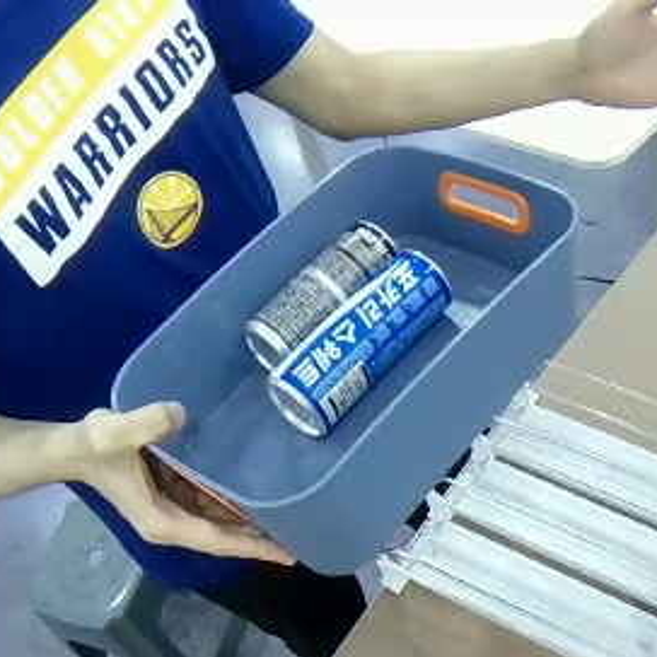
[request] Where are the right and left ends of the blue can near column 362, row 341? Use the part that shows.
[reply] column 442, row 270 and column 284, row 414
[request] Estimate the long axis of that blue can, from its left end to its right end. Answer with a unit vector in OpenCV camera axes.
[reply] (0.70, -0.62, 0.36)
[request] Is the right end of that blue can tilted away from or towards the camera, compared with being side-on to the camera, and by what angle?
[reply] Away by 23 degrees.
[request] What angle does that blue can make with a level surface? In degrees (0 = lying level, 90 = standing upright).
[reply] 2 degrees.
